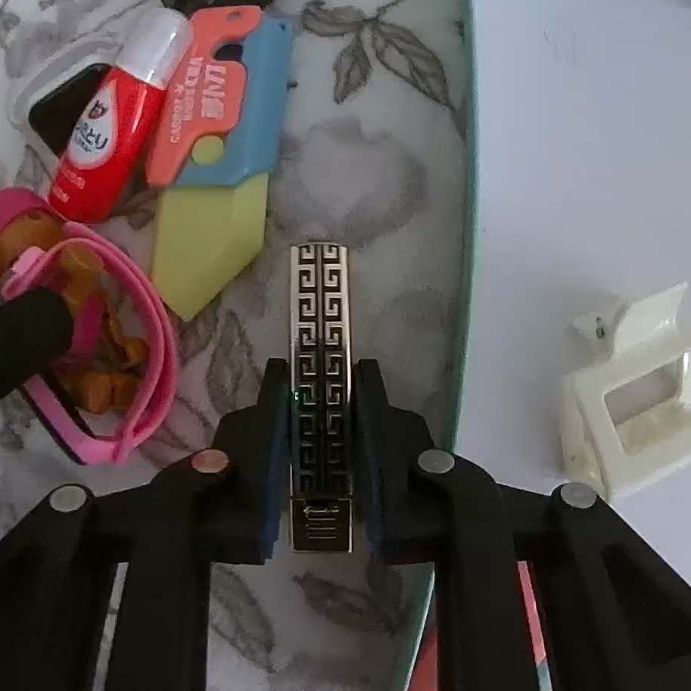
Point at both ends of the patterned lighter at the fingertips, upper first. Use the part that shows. (318, 242) and (321, 552)
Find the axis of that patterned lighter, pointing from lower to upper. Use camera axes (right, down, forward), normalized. (-0.02, -1.00, 0.05)
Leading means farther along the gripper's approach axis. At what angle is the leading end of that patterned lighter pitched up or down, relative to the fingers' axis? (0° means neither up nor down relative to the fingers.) 61° up
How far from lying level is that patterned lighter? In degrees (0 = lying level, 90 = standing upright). 1°
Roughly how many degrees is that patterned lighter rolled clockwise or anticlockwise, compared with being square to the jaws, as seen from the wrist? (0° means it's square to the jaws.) 1° anticlockwise
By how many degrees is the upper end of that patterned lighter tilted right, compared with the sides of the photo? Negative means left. 0
